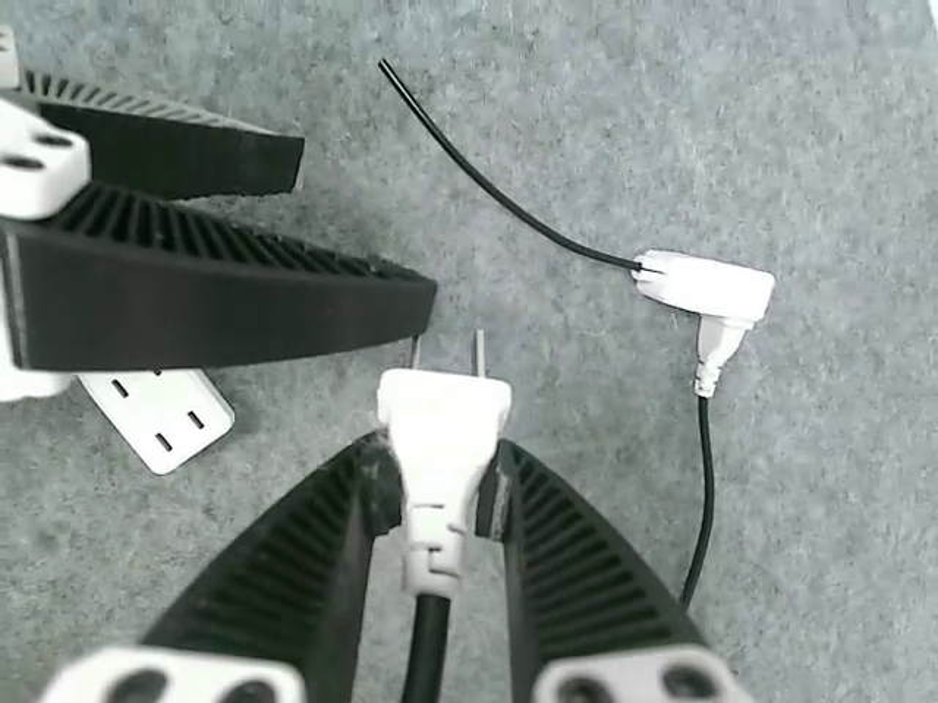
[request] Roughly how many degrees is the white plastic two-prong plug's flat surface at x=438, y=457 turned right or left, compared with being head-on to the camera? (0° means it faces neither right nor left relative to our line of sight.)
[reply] 3° left
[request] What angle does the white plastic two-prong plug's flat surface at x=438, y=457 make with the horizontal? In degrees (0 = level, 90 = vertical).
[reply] 19°
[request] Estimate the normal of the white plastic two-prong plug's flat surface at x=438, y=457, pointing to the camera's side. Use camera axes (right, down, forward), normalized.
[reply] [-0.01, -0.08, -1.00]
